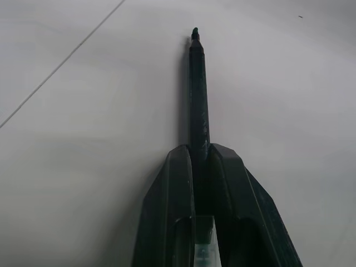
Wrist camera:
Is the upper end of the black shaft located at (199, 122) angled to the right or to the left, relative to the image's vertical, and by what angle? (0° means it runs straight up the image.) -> 2° left
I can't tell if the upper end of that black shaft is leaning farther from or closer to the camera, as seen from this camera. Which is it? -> Farther
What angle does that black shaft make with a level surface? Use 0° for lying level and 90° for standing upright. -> 1°
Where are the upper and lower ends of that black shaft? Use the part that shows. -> (196, 28) and (201, 213)
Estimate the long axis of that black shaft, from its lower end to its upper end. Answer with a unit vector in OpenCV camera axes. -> [0.02, -0.90, 0.44]
